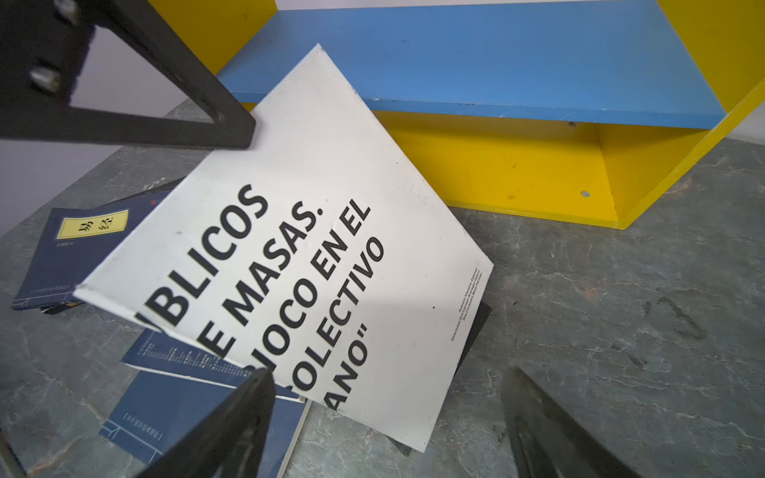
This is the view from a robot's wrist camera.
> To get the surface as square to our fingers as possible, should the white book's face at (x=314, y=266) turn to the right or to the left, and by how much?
turn it left by 40 degrees
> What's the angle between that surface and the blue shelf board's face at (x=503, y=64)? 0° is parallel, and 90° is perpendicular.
51 degrees
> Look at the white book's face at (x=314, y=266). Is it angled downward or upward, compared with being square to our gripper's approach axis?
up
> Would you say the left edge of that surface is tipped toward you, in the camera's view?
yep
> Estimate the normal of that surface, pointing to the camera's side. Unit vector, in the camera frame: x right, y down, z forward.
(0.59, -0.02, -0.81)
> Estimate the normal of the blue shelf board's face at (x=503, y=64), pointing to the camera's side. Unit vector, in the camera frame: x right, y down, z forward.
(-0.12, -0.52, -0.85)
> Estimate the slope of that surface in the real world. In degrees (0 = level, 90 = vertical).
1 degree
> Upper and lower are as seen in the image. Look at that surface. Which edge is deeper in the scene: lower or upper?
upper
